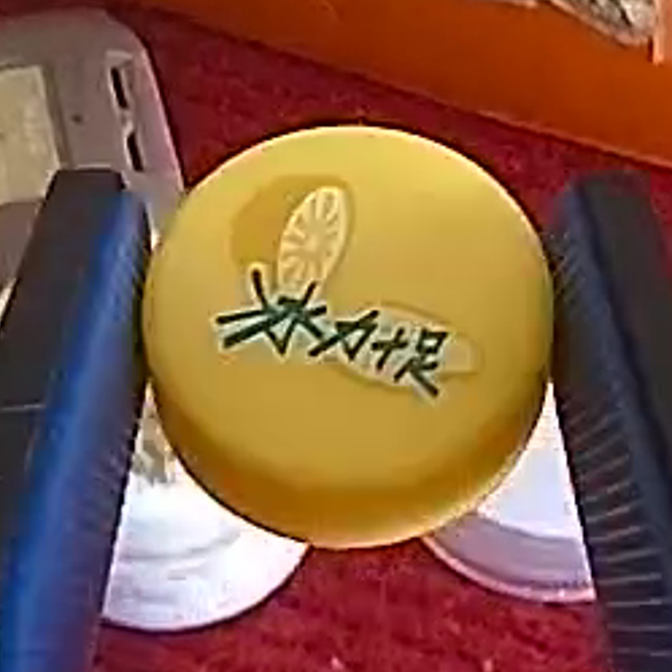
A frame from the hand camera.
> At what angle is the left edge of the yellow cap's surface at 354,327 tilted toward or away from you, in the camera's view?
0 deg
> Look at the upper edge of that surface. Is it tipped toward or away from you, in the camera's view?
Away from me
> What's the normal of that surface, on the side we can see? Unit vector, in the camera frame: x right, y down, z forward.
x=-0.02, y=-0.35, z=-0.94
